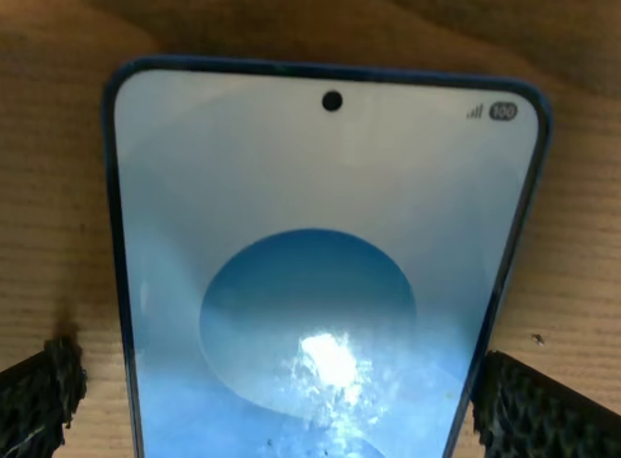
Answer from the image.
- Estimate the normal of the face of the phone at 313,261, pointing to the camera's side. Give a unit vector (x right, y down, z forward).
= [0.09, 0.37, -0.92]
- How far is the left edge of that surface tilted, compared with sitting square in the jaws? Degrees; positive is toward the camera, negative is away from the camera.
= 1
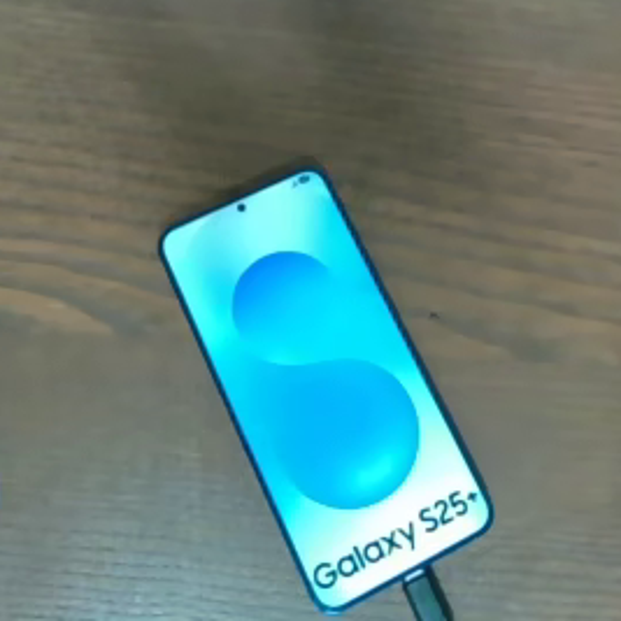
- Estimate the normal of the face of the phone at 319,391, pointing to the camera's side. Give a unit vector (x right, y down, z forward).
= [0.03, -0.13, -0.99]
